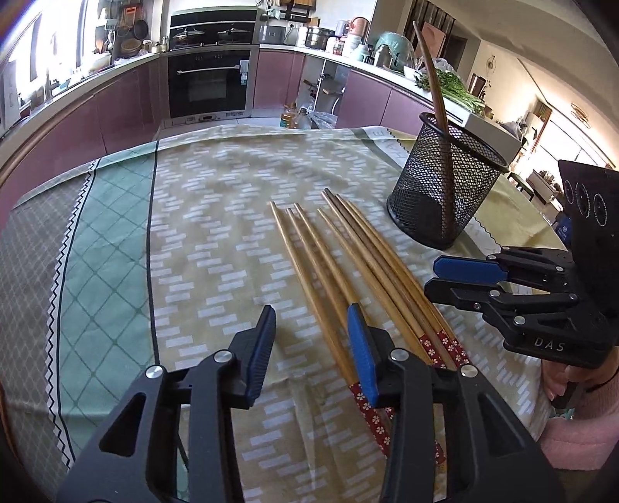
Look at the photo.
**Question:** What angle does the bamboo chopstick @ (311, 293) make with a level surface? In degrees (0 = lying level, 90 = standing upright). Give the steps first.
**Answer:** Ends: upper (270, 202); lower (353, 384)
Axis, lower to upper (right, down, forward): [-0.37, -0.74, 0.56]
Up: [0.17, -0.62, -0.77]
Result: 2 degrees.

